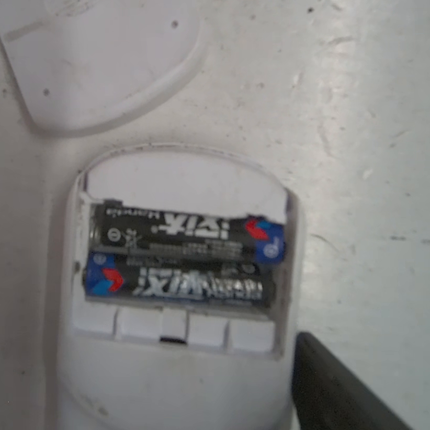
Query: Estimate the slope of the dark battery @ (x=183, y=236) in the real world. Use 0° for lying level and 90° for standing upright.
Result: 1°
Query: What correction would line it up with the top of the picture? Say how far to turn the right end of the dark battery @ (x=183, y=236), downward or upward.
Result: turn it up by 4°
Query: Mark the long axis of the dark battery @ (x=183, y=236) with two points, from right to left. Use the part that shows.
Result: (x=284, y=243) and (x=90, y=229)
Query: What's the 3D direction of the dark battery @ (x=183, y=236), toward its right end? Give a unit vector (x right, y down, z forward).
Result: x=0.98, y=0.04, z=0.17
